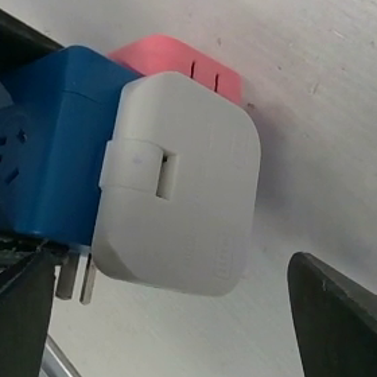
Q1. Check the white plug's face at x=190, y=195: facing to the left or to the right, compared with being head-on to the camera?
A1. right

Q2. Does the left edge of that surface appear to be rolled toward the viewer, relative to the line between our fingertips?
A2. yes

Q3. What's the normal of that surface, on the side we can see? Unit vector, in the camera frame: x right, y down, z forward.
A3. (0.66, -0.04, -0.75)

